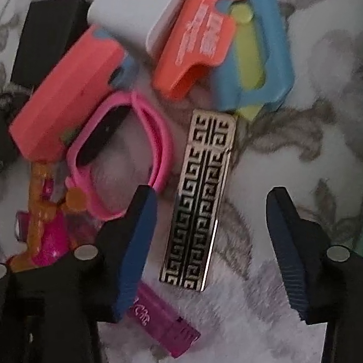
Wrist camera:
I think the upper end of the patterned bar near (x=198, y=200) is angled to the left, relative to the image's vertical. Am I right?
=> no
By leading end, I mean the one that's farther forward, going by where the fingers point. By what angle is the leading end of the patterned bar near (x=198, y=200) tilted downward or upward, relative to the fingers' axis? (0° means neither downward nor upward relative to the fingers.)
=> upward by 63°
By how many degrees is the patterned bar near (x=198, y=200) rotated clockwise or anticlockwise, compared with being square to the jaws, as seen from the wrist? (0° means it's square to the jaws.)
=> clockwise by 10°
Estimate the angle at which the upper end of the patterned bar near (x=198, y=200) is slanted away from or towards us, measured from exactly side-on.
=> towards us by 5°
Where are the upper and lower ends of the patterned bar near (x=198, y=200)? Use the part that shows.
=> (x=213, y=111) and (x=183, y=289)
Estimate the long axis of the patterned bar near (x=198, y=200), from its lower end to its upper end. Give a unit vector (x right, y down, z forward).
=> [0.17, -0.98, -0.03]
